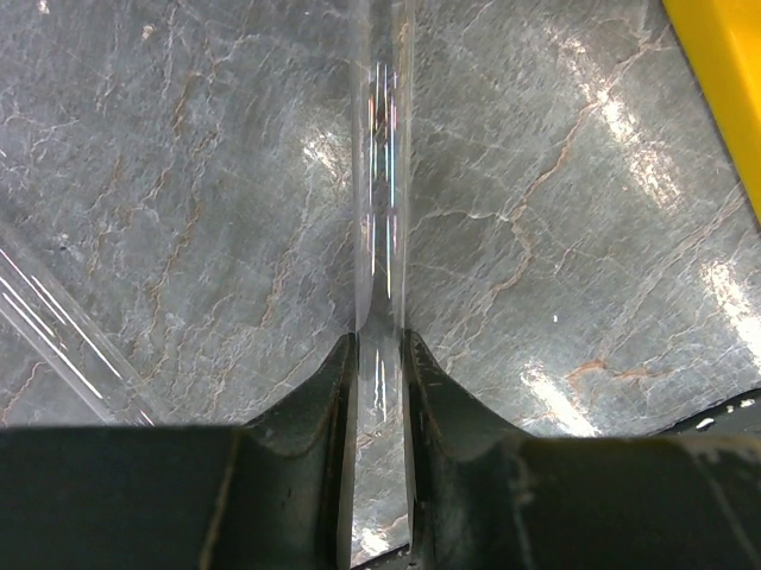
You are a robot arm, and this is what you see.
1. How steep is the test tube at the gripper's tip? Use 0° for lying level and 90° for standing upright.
0 degrees
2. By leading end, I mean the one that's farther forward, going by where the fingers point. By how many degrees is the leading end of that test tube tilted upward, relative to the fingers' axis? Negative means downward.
68
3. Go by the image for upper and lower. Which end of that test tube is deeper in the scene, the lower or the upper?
Lower
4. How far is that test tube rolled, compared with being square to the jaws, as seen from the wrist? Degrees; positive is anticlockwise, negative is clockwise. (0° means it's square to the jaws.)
-2
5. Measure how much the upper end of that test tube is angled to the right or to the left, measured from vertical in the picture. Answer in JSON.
{"direction": "right", "degrees": 1}
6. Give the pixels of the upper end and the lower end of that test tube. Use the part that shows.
(x=386, y=0) and (x=377, y=437)
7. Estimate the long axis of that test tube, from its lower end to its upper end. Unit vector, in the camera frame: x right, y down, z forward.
x=0.02, y=-0.88, z=-0.47
